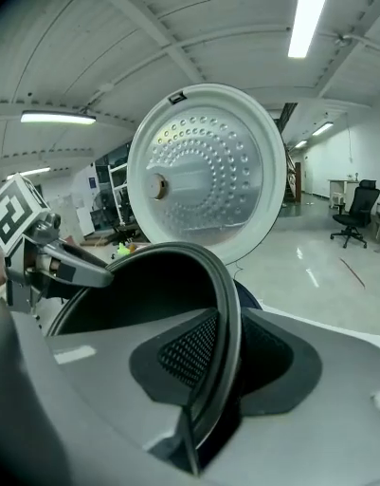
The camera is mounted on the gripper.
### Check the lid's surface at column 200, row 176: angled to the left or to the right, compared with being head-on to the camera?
to the left

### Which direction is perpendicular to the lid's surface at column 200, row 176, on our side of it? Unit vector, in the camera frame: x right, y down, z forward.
(-0.56, 0.37, -0.74)

